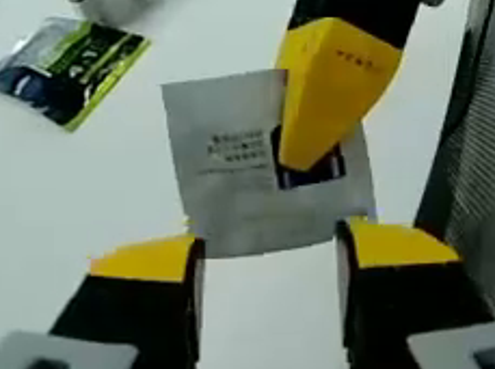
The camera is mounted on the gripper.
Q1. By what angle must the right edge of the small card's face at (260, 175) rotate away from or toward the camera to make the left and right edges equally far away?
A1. Turn it toward the camera by 4 degrees.

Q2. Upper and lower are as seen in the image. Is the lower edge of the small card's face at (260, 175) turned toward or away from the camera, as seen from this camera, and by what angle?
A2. Away by 7 degrees.

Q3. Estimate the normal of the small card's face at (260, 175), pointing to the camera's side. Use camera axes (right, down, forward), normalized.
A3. [0.04, 0.14, -0.99]

